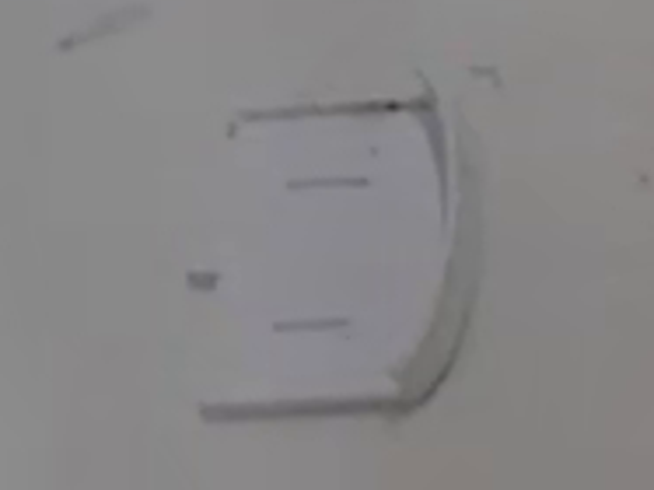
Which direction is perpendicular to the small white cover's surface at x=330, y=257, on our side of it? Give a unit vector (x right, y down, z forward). (-0.48, -0.45, -0.75)
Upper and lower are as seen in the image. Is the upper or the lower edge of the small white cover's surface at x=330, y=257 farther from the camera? the upper edge
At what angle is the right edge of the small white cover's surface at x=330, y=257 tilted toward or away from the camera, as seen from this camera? toward the camera by 33°
